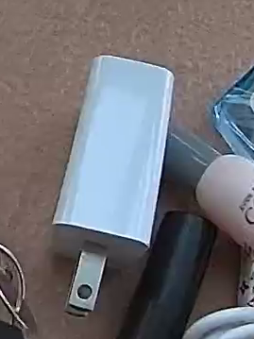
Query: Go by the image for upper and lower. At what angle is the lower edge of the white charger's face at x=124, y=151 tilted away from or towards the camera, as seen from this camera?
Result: towards by 22°
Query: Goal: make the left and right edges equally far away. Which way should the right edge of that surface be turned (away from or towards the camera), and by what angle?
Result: turn it towards the camera by 11°
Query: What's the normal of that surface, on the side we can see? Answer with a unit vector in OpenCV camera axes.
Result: x=0.19, y=-0.33, z=-0.92
